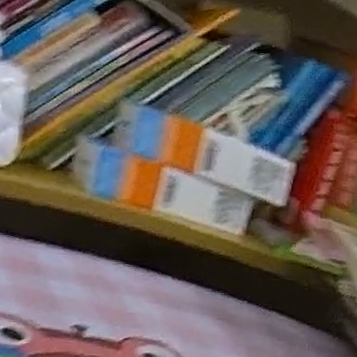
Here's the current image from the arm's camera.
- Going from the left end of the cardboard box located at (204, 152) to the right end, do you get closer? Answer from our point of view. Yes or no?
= no
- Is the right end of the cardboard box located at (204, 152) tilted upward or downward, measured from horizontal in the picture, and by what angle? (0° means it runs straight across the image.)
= 20 degrees downward
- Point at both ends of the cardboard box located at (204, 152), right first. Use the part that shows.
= (291, 188) and (115, 122)
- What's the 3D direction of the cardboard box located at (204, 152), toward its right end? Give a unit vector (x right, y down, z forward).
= x=0.89, y=0.24, z=0.39
